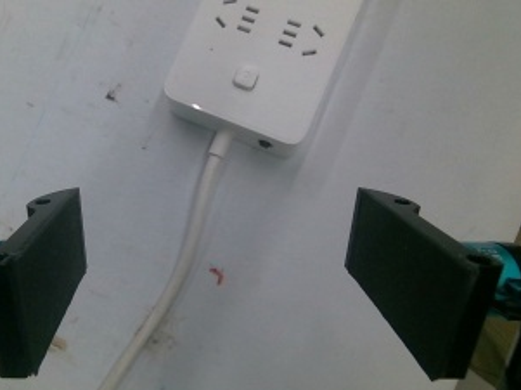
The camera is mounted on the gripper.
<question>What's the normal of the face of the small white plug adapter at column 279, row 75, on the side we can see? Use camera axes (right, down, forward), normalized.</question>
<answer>[0.09, -0.14, -0.99]</answer>
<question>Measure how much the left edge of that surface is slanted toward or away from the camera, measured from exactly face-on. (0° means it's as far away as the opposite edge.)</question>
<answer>toward the camera by 7°</answer>
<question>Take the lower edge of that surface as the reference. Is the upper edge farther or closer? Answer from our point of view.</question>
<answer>farther</answer>
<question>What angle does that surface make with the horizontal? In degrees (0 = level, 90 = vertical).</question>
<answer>1°</answer>
